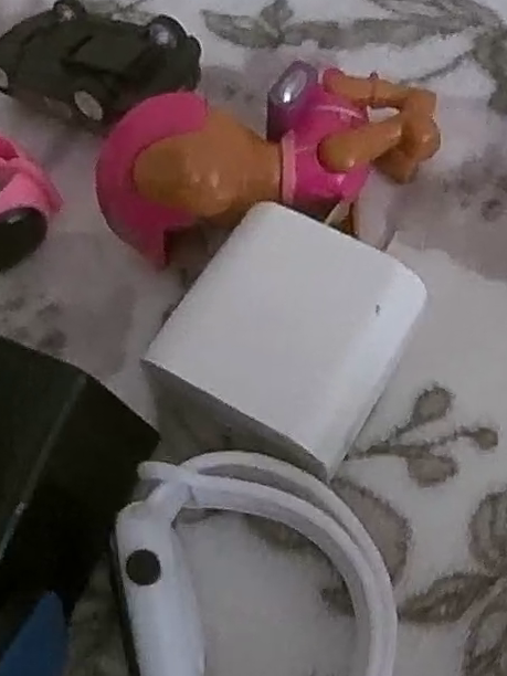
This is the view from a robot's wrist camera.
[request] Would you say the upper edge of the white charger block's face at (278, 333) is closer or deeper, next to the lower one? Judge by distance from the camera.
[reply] Deeper.
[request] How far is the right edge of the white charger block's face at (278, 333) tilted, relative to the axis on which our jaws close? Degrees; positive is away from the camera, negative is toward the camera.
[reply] -2
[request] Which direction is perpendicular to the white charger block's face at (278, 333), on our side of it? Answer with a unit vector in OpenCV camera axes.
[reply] x=-0.10, y=-0.41, z=-0.91
